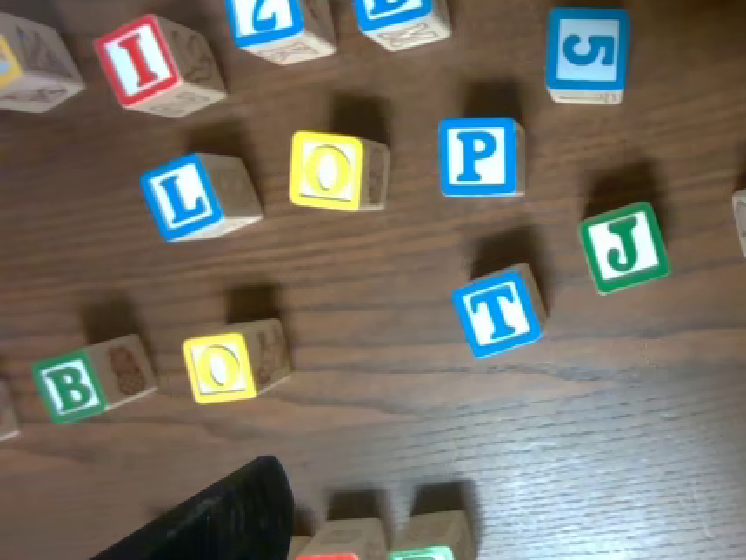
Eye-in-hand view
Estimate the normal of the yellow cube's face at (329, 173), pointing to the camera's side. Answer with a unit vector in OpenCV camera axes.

(-0.38, 0.13, -0.92)

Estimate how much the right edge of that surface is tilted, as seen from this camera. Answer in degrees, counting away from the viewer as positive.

-26

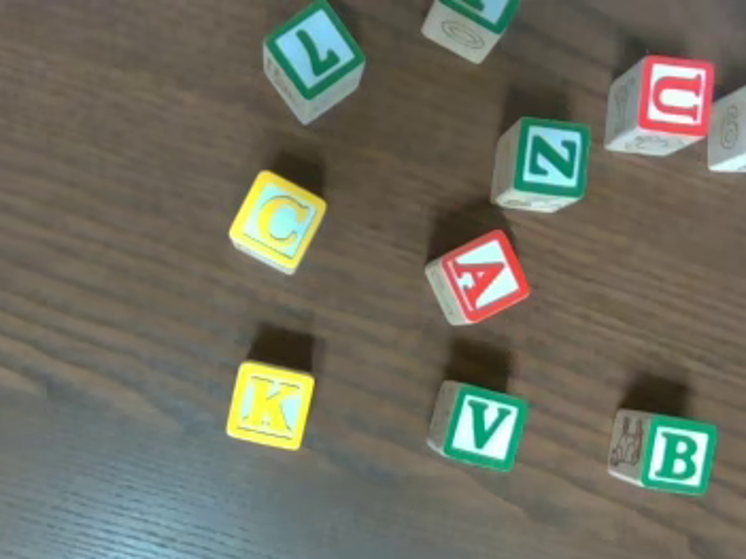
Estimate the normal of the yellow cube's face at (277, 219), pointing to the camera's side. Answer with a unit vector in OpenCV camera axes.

(0.14, -0.03, -0.99)

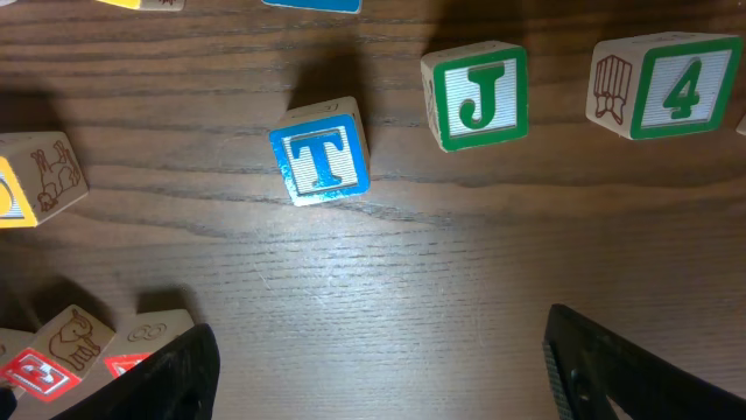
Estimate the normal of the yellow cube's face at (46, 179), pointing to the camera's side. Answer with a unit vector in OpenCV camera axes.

(1.00, -0.03, -0.02)

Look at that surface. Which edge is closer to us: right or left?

the left edge

